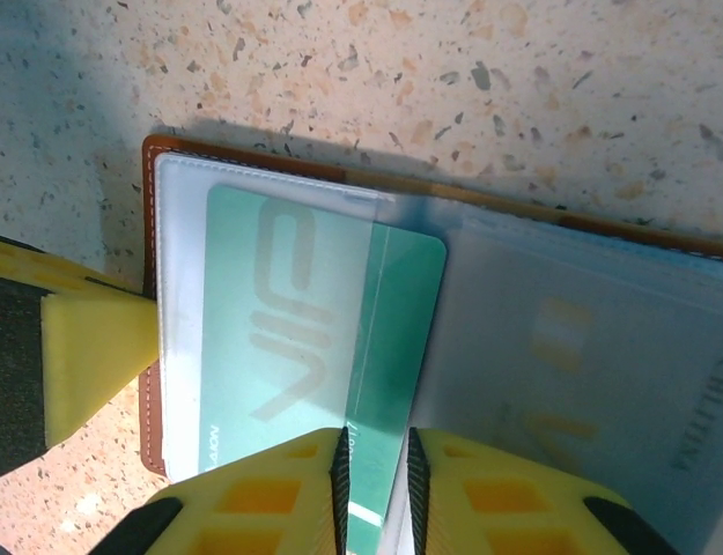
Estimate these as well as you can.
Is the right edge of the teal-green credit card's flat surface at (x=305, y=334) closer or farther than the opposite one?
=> Closer
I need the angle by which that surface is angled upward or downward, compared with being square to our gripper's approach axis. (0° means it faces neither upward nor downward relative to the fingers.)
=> 11 degrees up
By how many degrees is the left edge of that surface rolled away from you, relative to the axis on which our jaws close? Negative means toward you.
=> 20
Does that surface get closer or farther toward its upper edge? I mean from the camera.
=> Closer
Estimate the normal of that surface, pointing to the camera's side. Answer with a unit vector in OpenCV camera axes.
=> x=-0.38, y=0.24, z=-0.89
